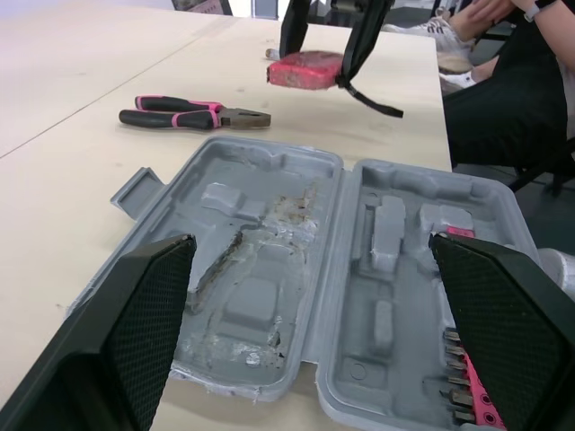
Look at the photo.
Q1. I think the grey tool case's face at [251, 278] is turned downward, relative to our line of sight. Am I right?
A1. No

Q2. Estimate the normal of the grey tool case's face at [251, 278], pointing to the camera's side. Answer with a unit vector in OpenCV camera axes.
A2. (0.02, -0.75, -0.66)

